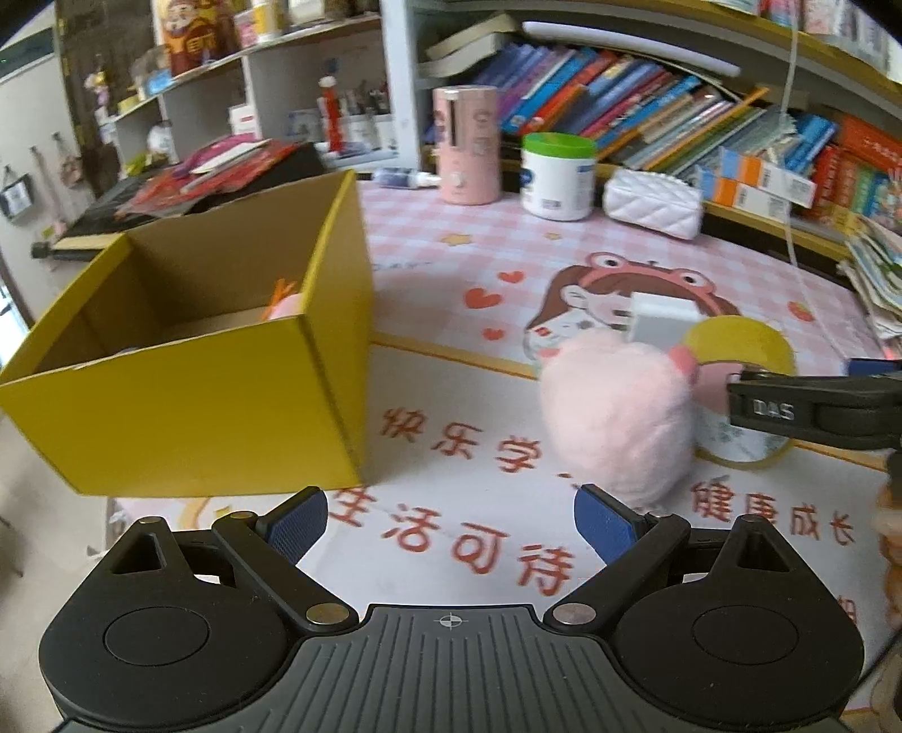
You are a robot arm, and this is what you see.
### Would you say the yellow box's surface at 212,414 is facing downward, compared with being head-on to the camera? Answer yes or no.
yes

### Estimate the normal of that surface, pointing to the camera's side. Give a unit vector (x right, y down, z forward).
[0.11, 0.67, -0.73]

